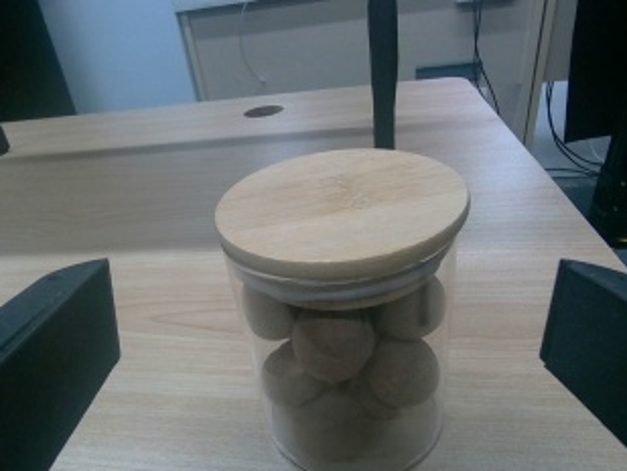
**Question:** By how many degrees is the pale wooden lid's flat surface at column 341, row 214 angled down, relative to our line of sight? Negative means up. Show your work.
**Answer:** Normal (right, down, forward): (-0.09, -0.84, -0.53)
Result: -60

